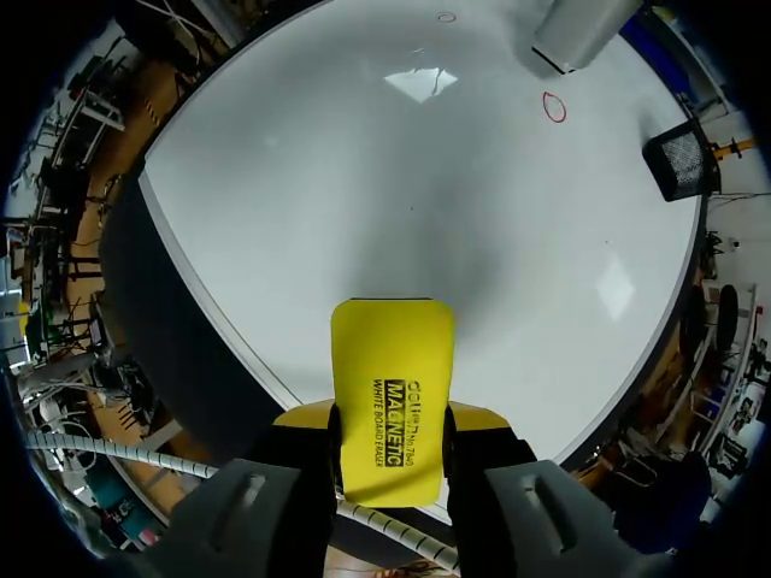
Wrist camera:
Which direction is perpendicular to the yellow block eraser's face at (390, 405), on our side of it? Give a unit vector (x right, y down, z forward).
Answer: x=-0.05, y=0.00, z=-1.00
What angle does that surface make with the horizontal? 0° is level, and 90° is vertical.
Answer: 3 deg.
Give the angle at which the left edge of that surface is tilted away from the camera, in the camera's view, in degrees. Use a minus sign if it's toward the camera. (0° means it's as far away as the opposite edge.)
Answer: 2
